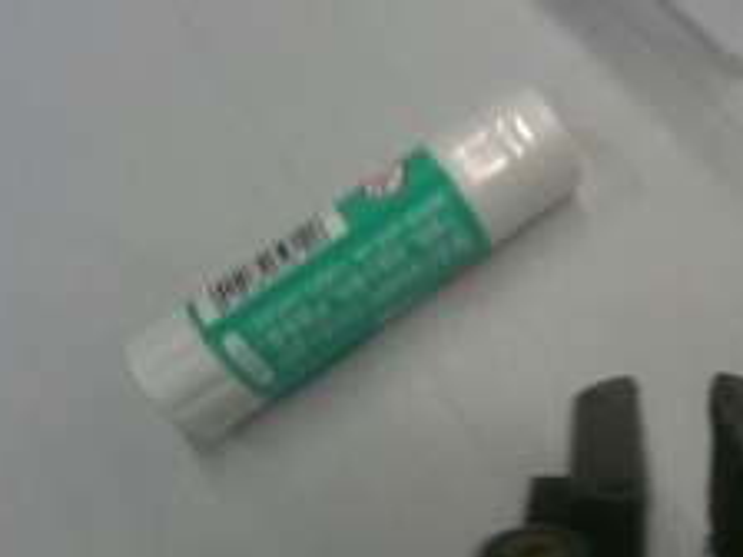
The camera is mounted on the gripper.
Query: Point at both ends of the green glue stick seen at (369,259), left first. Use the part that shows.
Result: (163,409) and (559,122)
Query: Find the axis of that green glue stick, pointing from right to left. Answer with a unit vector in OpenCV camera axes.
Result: x=-0.79, y=0.61, z=0.03
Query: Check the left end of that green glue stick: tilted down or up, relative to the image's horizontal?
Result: Down
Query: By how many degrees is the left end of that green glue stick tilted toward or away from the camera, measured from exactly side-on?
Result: 1 deg away from the camera
